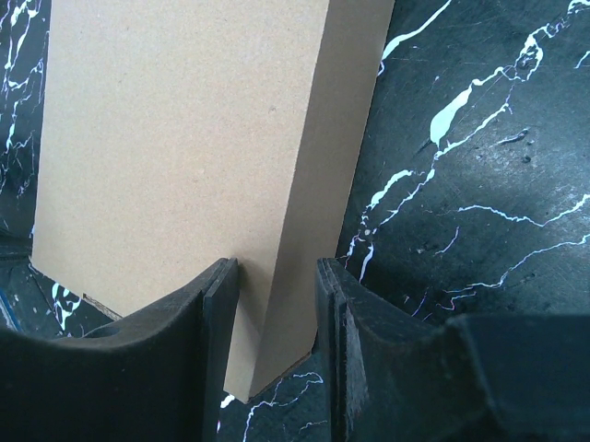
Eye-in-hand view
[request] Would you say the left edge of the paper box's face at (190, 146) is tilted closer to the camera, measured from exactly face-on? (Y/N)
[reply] N
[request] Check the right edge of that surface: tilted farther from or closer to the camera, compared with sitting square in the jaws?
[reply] closer
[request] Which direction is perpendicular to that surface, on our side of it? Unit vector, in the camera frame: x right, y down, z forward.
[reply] x=-0.49, y=0.05, z=-0.87
